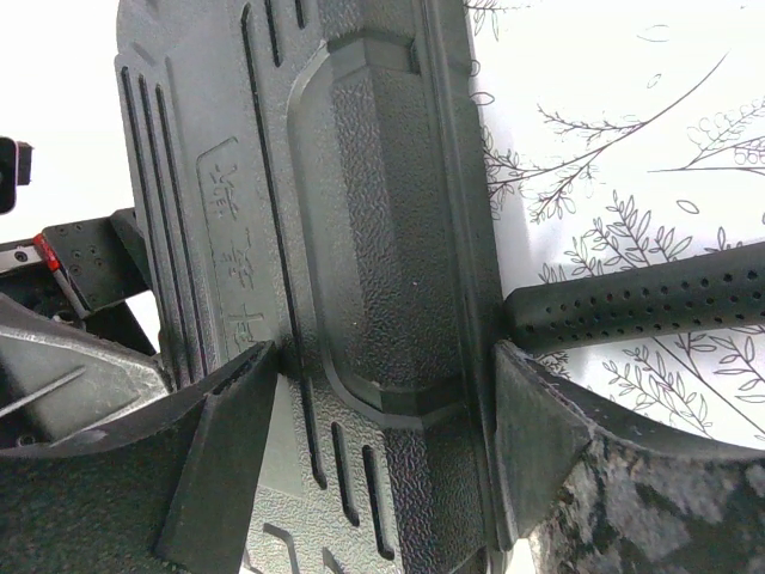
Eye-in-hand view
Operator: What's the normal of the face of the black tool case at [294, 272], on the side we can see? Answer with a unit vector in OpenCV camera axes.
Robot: x=-0.73, y=0.13, z=-0.67
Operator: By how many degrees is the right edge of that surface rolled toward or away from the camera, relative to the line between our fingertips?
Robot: 46 degrees toward
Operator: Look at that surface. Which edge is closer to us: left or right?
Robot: Right
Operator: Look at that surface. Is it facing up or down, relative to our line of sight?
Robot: Down
